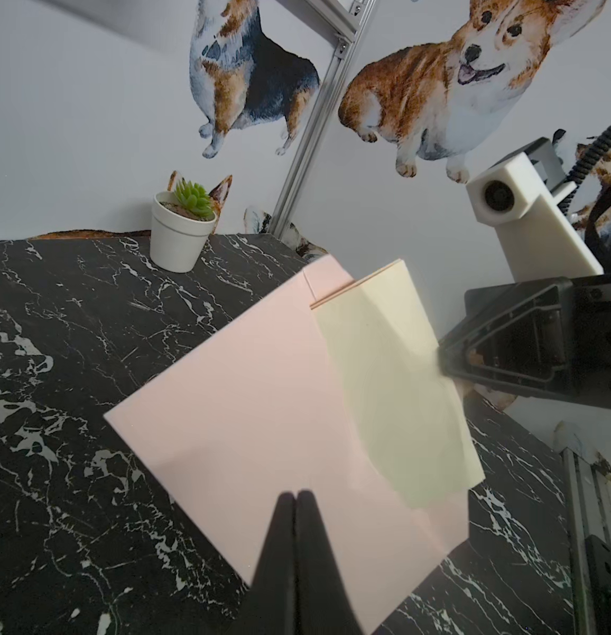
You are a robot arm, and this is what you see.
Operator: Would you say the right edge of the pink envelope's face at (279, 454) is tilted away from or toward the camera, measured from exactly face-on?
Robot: Away from the camera.
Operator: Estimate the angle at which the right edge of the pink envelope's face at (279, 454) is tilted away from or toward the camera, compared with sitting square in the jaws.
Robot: 25° away from the camera.
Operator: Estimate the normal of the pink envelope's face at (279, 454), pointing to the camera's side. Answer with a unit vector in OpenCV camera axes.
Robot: (0.44, -0.04, -0.90)
